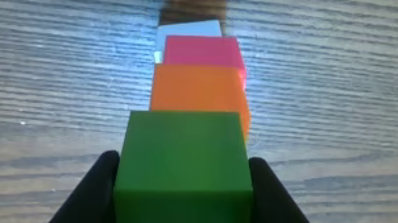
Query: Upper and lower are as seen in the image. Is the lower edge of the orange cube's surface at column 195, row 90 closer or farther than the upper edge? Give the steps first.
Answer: Normal (right, down, forward): [0.04, -0.74, -0.67]
Result: Closer
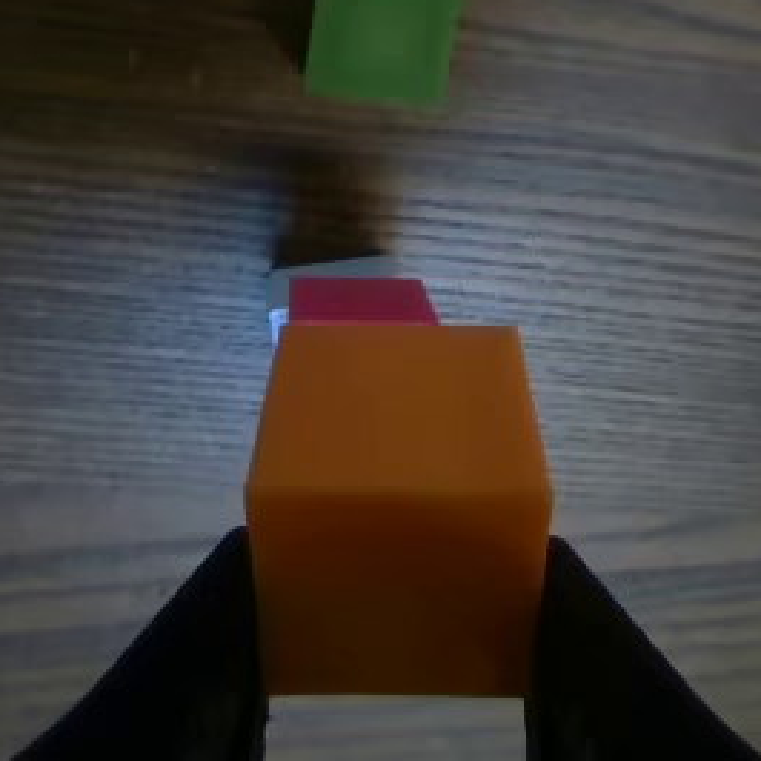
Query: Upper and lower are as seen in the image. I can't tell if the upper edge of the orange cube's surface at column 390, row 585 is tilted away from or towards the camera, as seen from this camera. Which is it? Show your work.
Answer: Normal (right, down, forward): [0.00, 0.45, -0.89]
Result: Towards
